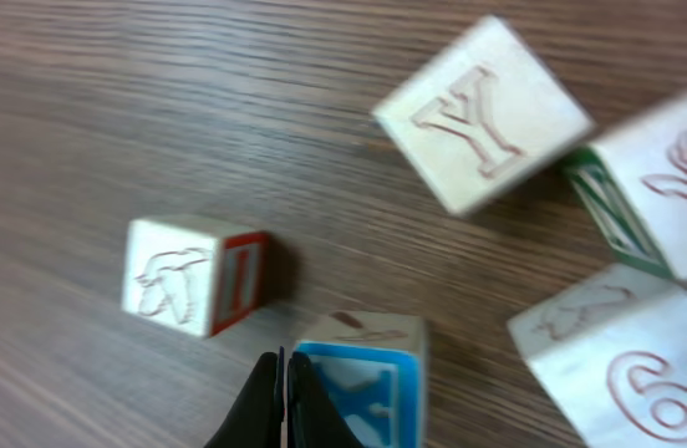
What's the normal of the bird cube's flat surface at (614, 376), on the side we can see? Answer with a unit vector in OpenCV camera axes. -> x=-0.25, y=0.06, z=-0.97
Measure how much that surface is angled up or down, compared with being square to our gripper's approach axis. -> Up by 21°.
